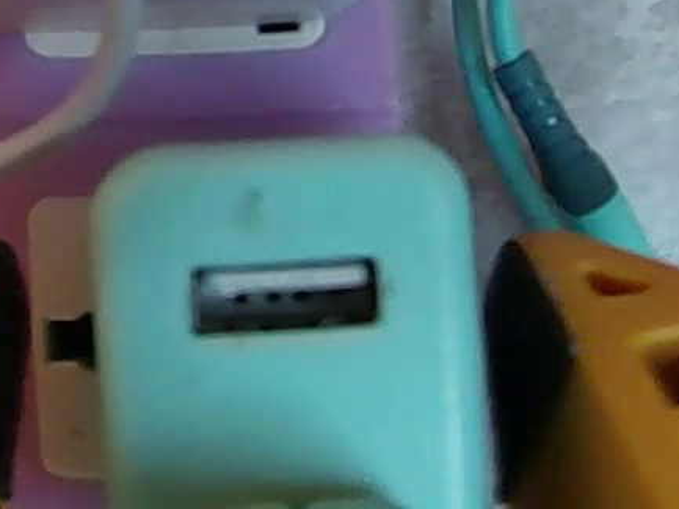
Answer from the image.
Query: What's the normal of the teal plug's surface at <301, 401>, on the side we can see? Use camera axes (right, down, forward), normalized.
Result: [0.04, 0.06, -1.00]
